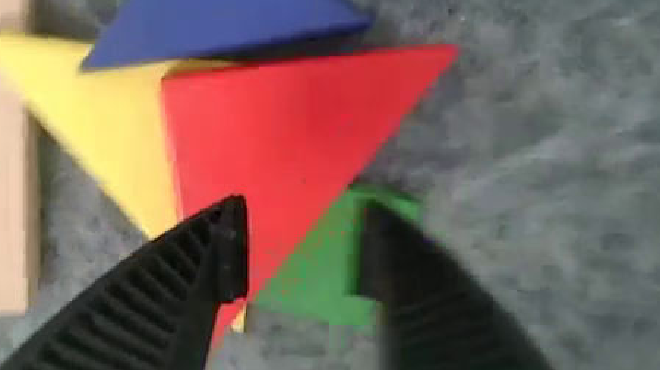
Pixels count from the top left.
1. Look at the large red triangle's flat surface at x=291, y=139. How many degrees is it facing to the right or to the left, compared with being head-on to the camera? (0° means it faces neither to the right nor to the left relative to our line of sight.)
5 deg right
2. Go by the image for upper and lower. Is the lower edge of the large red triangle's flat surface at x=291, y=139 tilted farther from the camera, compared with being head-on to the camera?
yes
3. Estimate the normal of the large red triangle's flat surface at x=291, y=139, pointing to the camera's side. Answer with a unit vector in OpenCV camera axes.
x=0.14, y=0.30, z=-0.94
